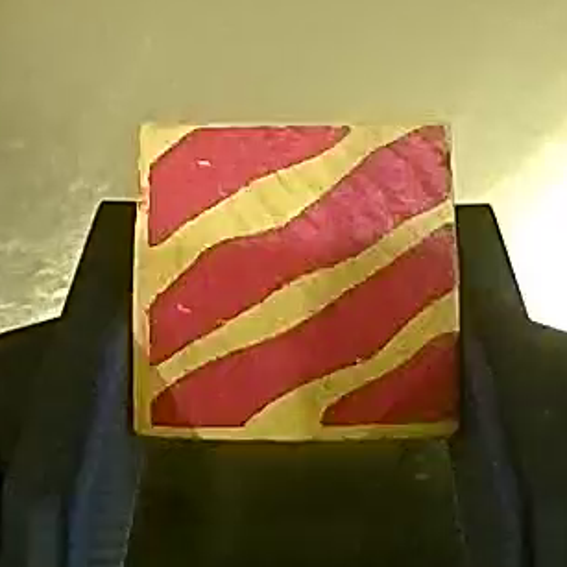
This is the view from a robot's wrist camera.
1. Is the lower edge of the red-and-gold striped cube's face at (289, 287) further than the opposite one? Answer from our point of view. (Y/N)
N
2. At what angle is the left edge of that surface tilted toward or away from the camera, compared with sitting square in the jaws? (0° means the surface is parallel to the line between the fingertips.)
2° away
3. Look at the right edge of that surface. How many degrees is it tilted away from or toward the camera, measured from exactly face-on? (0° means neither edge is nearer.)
1° toward
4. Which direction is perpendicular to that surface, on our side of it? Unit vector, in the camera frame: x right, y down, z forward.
x=-0.03, y=-0.17, z=-0.98
